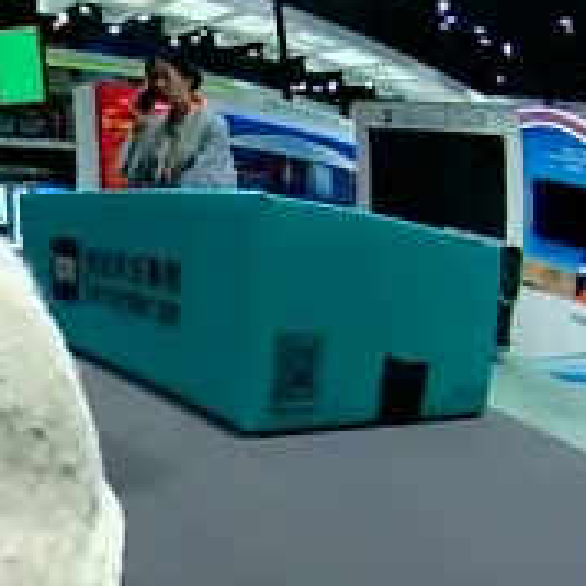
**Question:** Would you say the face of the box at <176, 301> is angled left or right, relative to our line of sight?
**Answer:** Left.

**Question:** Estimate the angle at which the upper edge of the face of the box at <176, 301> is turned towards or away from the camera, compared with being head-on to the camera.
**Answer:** Away by 1 degree.

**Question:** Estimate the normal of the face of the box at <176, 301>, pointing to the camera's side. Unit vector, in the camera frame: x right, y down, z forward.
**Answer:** x=-0.70, y=-0.03, z=-0.71

